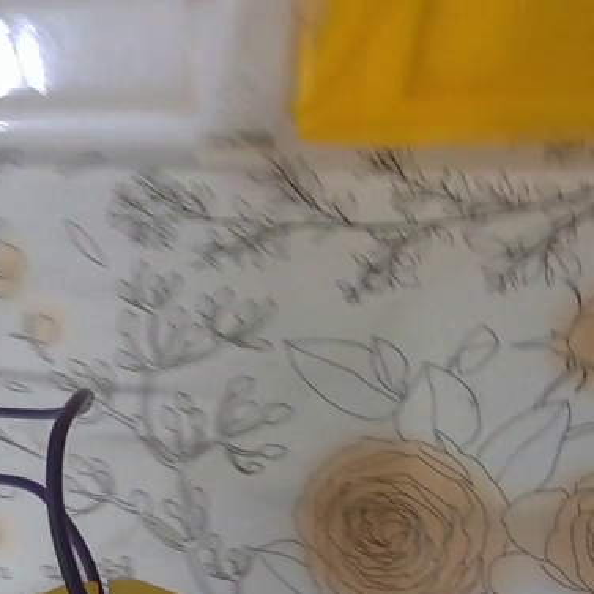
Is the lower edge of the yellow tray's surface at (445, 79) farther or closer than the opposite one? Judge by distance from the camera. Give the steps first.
Normal (right, down, forward): [0.01, 0.66, -0.75]
Result: farther
